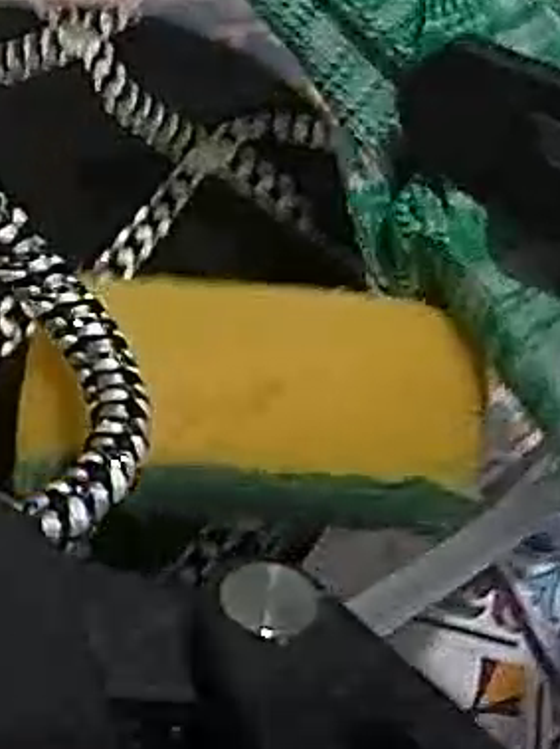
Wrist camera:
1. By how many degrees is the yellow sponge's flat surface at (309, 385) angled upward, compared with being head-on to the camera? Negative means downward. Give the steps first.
Normal (right, down, forward): (0.12, -0.23, -0.97)
Result: 13
